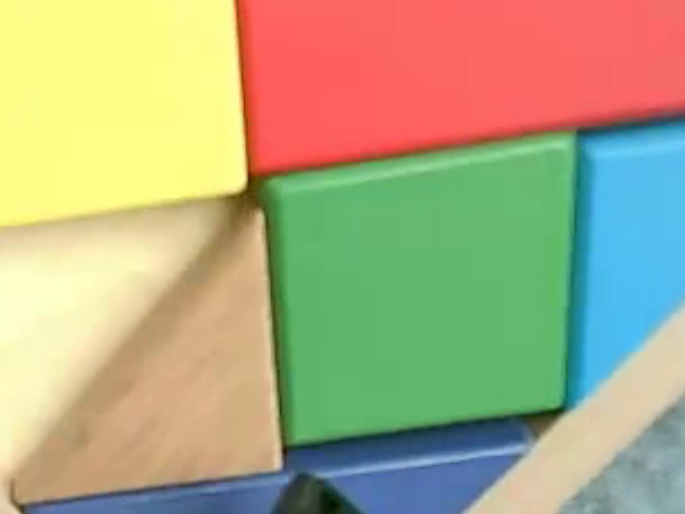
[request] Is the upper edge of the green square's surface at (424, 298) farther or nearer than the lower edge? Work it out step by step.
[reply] Normal (right, down, forward): (0.29, 0.34, -0.89)
Result: nearer
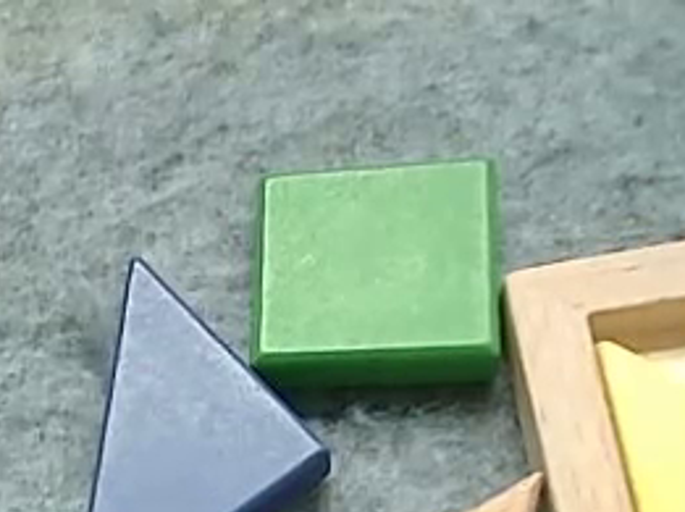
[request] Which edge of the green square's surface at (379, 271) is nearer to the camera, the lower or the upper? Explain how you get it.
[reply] Normal (right, down, forward): (-0.02, -0.59, -0.81)
Result: lower
